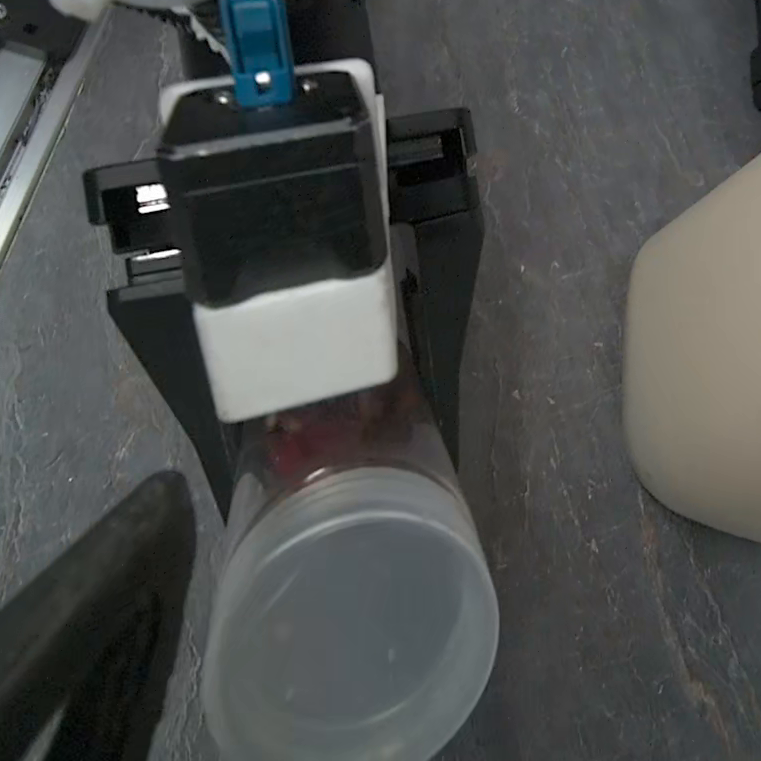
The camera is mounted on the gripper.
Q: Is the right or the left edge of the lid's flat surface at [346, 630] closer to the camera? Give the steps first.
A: Normal (right, down, forward): [0.22, 0.45, -0.86]
Result: The left edge
